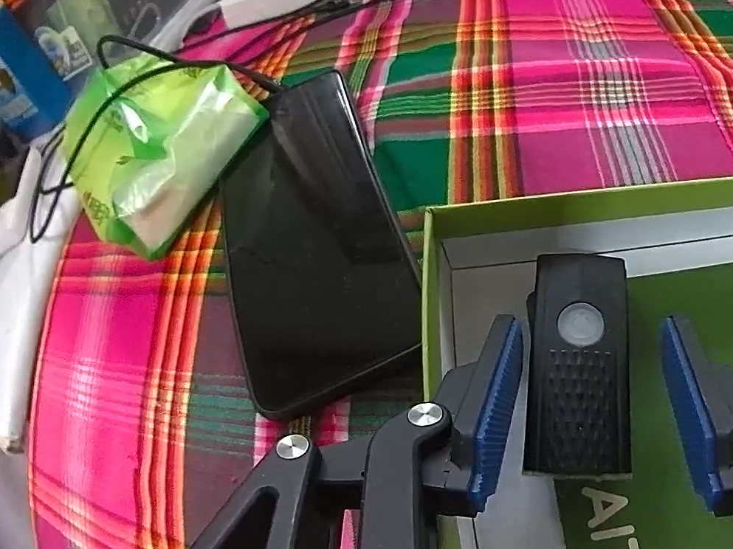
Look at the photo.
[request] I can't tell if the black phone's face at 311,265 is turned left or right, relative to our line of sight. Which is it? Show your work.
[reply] Normal (right, down, forward): x=-0.33, y=-0.46, z=-0.83
Result: Left
